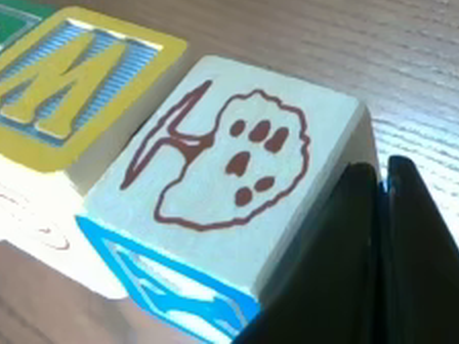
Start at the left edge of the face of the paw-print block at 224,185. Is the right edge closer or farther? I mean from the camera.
closer

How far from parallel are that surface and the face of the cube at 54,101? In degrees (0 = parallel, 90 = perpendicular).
5 deg

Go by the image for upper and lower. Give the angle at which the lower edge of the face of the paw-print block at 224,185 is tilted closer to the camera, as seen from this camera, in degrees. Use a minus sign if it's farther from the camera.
33

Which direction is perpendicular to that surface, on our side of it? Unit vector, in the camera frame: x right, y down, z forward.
[-0.26, -0.54, -0.80]

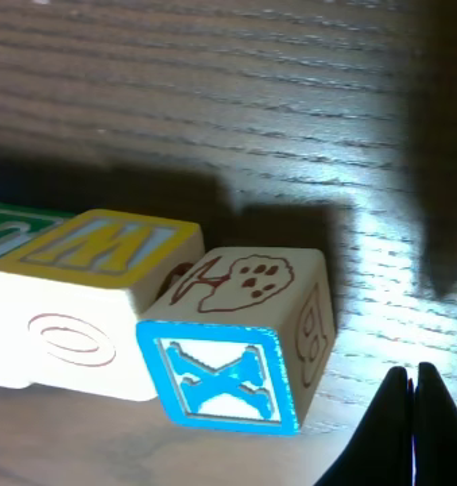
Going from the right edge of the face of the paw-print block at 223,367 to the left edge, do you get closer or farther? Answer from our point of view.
farther

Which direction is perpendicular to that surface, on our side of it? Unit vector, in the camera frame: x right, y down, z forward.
[-0.42, 0.45, -0.79]

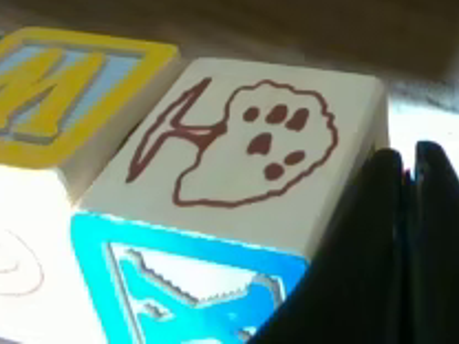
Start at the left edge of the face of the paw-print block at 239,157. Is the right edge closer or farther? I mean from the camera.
closer

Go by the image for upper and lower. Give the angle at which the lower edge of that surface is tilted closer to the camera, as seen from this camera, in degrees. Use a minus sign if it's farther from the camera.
45

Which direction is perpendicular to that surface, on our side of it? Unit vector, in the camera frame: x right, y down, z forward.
[-0.20, -0.68, -0.71]

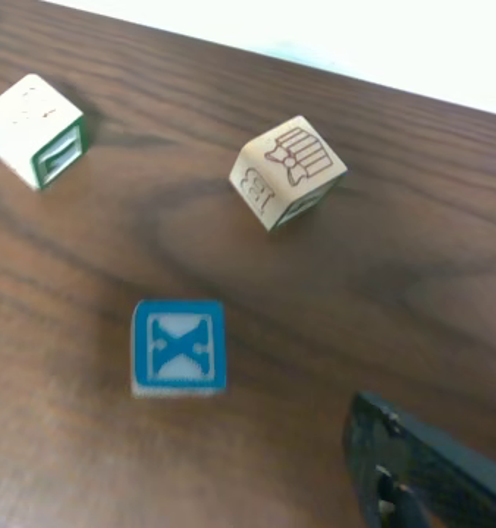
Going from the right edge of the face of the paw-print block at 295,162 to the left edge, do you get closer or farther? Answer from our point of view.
closer

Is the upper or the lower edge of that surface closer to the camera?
the lower edge

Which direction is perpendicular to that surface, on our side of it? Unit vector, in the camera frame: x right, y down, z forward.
[0.25, -0.33, -0.91]

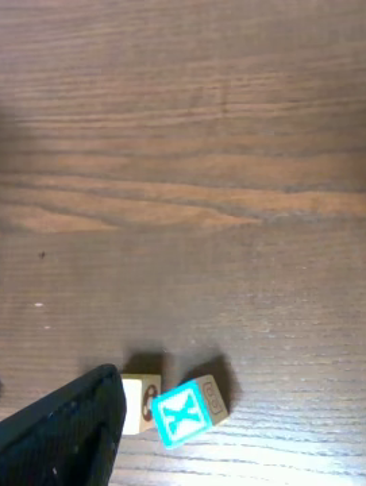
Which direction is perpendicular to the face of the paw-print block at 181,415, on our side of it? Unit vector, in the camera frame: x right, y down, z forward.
[-0.36, -0.09, -0.93]

